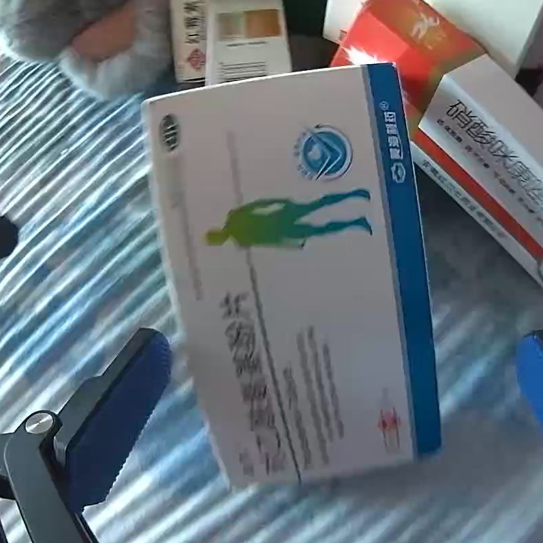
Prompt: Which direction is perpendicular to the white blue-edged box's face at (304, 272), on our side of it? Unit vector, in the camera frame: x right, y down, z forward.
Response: (-0.07, 0.19, -0.98)

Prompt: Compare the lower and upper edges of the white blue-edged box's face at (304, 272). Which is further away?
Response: The lower edge

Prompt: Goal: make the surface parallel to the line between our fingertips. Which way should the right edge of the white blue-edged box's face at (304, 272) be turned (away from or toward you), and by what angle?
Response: Turn it toward me by 6°

